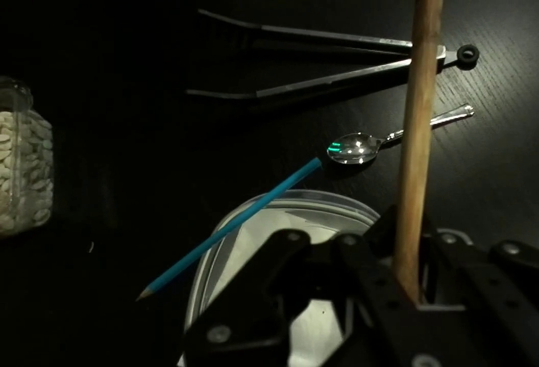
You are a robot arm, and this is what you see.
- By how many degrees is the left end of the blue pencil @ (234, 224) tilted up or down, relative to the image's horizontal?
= 38° down
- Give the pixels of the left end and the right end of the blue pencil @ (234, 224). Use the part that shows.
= (136, 299) and (318, 159)
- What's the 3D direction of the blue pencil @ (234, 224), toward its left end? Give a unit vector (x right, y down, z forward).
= x=-0.79, y=0.61, z=0.06
